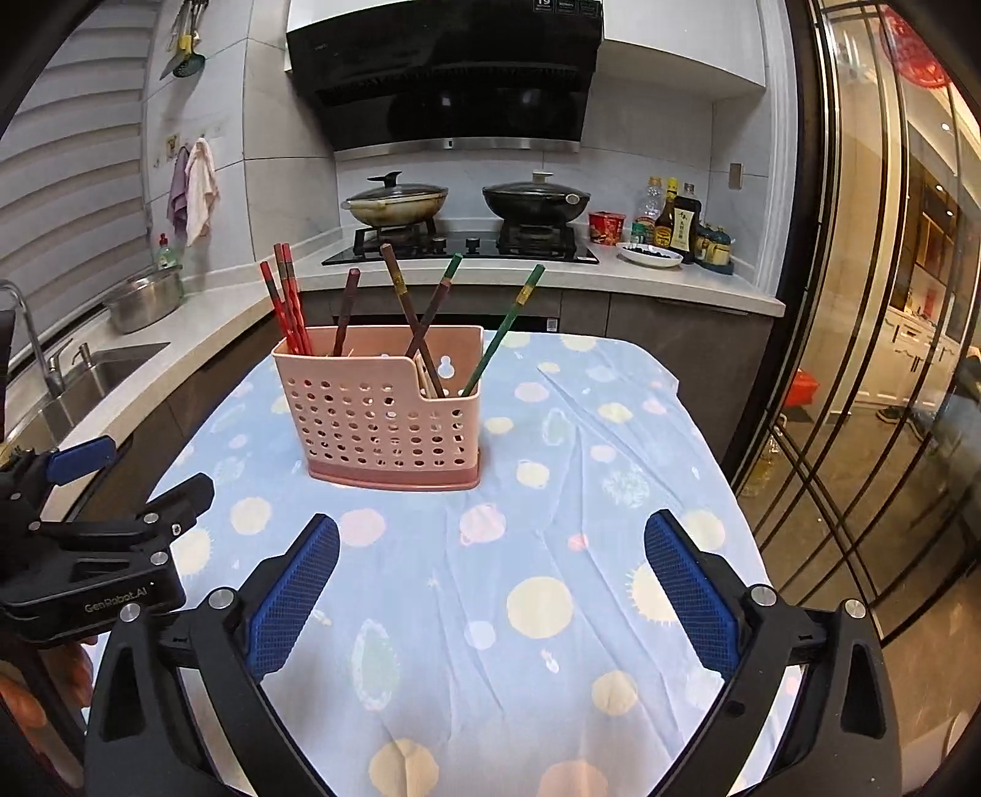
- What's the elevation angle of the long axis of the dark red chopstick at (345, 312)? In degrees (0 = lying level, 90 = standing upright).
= 61°.
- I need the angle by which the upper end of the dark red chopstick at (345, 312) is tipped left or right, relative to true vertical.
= 17° right.
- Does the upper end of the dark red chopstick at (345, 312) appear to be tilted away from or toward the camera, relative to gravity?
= Toward.
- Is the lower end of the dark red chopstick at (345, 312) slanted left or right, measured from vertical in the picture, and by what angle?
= 13° left.
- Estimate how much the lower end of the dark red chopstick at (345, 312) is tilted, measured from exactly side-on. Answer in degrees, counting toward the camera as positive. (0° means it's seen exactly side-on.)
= -42
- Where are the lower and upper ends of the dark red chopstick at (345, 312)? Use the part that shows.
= (336, 356) and (356, 268)
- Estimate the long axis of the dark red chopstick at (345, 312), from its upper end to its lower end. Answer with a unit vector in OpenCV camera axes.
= [-0.42, 0.57, 0.71]
